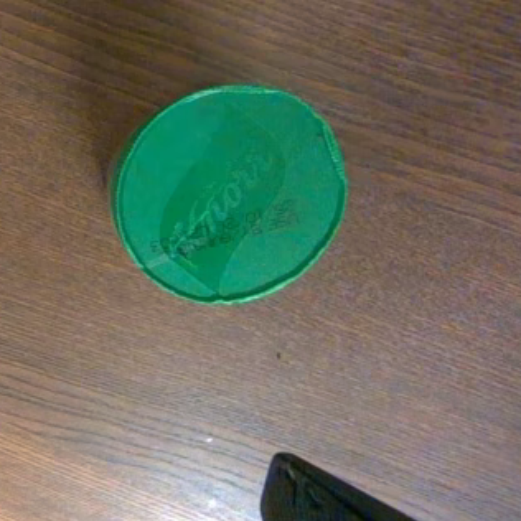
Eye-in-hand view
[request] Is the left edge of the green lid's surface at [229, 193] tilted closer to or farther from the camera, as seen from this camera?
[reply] closer to the camera
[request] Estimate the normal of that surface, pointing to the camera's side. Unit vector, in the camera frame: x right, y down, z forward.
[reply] [0.26, 0.21, -0.94]
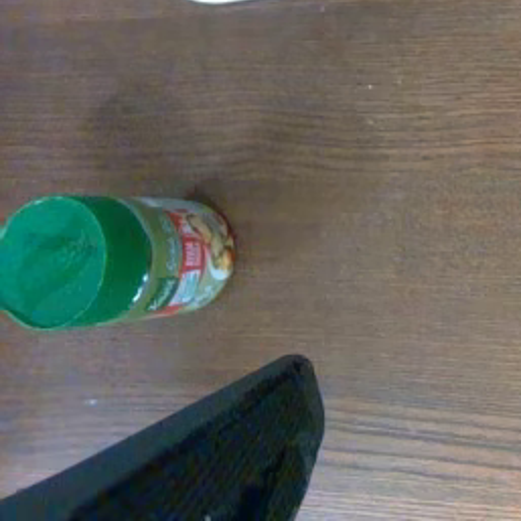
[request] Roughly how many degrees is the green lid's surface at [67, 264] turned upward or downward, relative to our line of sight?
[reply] upward by 1 deg
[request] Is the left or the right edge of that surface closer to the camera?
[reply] the right edge
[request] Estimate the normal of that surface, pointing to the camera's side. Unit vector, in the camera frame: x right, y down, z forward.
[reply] [-0.64, 0.00, -0.77]
